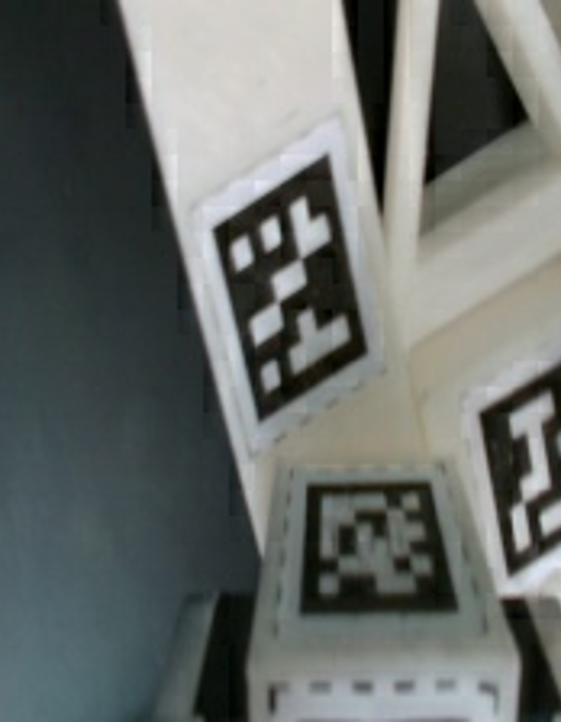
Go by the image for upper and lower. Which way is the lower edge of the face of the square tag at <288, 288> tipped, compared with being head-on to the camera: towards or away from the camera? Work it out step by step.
Normal (right, down, forward): [-0.04, 0.32, -0.95]
Result: Away
